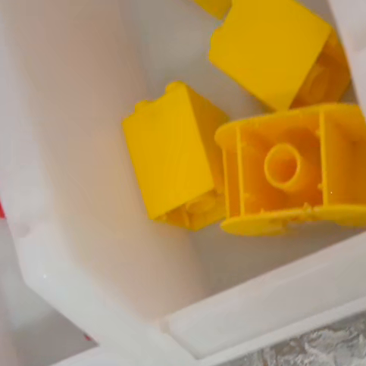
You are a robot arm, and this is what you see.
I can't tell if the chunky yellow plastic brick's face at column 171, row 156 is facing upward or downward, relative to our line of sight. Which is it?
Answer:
up
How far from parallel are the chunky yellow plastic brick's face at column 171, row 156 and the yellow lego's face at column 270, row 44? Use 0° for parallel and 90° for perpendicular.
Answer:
1°
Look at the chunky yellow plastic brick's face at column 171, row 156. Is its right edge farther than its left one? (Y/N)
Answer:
N
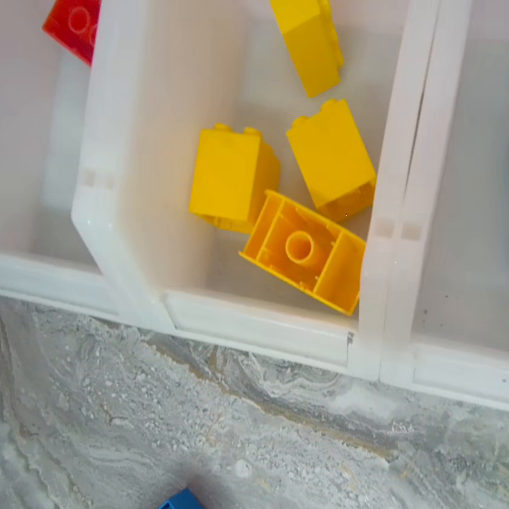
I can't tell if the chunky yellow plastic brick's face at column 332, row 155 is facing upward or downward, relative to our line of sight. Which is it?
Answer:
up
